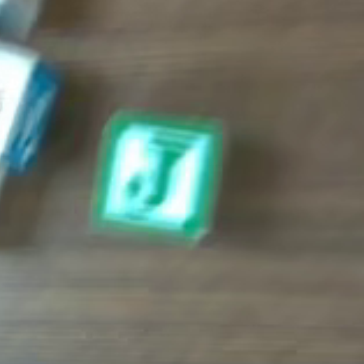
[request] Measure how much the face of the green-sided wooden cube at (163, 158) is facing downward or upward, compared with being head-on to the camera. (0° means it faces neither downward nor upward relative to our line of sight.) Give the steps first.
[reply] Normal (right, down, forward): x=-0.07, y=-0.06, z=-1.00
Result: 5 deg up
